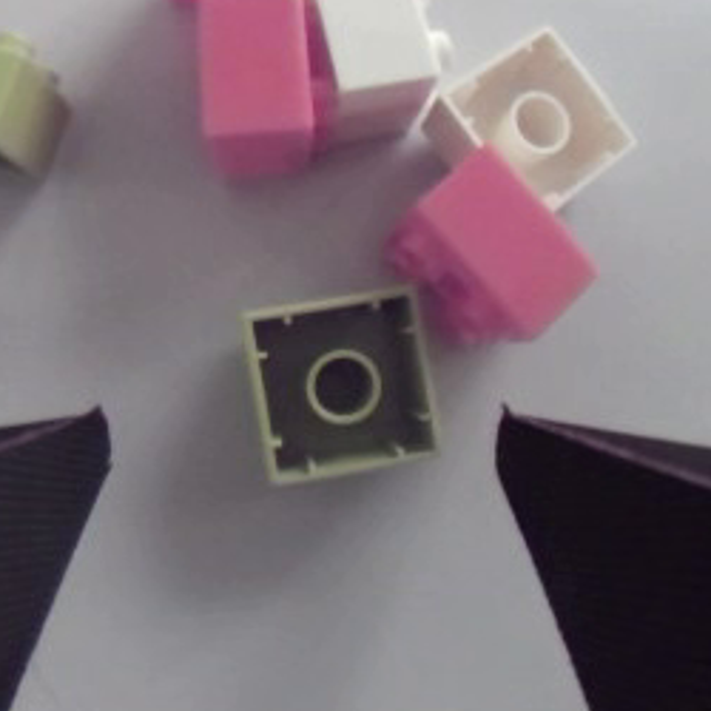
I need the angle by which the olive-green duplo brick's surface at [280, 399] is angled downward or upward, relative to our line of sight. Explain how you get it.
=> Normal (right, down, forward): x=0.10, y=0.05, z=-0.99
Result: 7 degrees down
